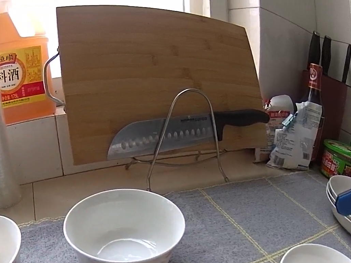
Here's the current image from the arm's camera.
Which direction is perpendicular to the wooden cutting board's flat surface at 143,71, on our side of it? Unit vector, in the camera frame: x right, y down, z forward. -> x=0.47, y=-0.13, z=-0.87
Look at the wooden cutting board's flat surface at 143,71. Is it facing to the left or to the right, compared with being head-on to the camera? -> To the right
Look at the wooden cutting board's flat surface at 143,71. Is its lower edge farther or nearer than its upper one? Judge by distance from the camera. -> Nearer
